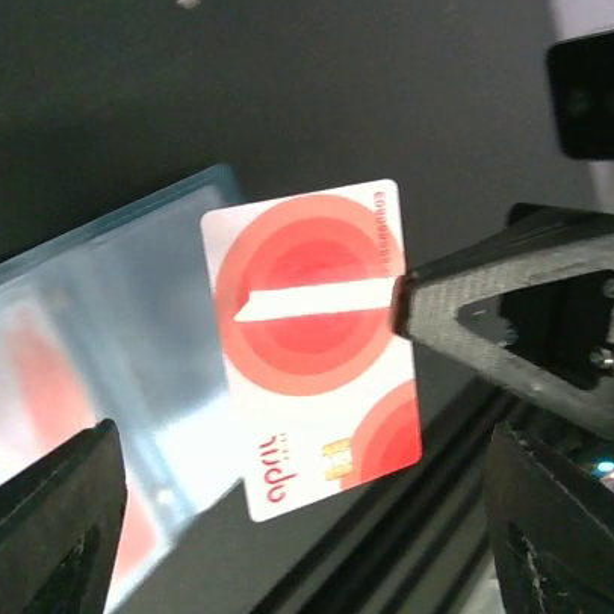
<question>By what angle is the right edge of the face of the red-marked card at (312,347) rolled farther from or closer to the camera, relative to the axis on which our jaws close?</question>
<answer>24° farther from the camera</answer>
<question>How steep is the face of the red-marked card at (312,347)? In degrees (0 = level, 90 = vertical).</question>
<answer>30°</answer>
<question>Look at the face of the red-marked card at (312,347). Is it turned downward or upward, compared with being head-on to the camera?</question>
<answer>Downward</answer>
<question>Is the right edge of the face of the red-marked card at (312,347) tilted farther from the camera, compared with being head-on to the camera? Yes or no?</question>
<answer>Yes</answer>
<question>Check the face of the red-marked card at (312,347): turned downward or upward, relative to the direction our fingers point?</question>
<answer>Upward</answer>
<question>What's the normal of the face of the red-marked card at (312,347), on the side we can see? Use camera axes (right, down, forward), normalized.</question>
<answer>[0.39, 0.23, -0.89]</answer>
